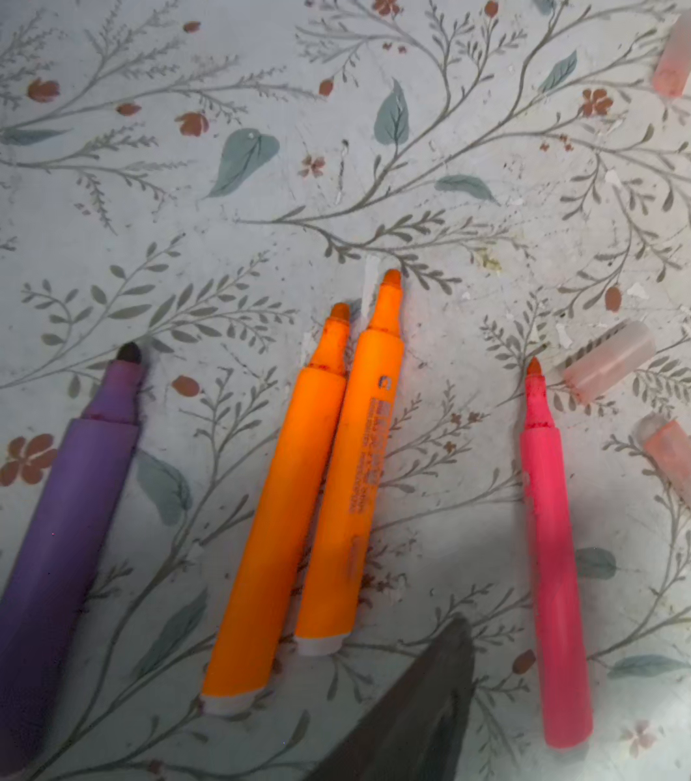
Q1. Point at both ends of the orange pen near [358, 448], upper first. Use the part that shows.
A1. [393, 269] and [319, 655]

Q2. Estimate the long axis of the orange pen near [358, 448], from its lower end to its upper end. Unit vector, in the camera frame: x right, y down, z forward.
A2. x=0.18, y=-0.97, z=0.18

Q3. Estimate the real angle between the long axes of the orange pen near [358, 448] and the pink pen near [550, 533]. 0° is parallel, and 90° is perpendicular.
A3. 12 deg

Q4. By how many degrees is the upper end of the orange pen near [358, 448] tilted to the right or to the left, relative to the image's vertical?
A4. 11 deg right

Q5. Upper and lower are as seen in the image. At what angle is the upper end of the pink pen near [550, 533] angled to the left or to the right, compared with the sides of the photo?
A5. 6 deg left

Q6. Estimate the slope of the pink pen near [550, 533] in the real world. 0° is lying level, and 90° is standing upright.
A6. 0 deg

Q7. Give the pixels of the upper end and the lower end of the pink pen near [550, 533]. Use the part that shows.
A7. [531, 359] and [573, 747]

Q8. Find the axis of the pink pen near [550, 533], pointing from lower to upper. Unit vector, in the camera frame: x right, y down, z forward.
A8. x=-0.01, y=-0.96, z=0.27

